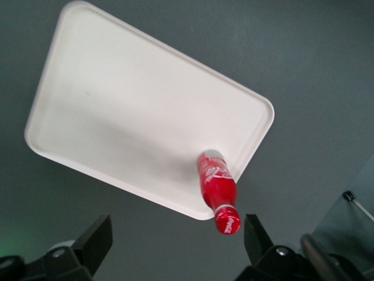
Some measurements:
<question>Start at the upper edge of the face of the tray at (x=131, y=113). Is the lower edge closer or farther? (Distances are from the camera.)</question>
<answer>farther</answer>
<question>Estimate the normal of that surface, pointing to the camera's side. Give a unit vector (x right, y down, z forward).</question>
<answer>(0.04, 0.31, -0.95)</answer>
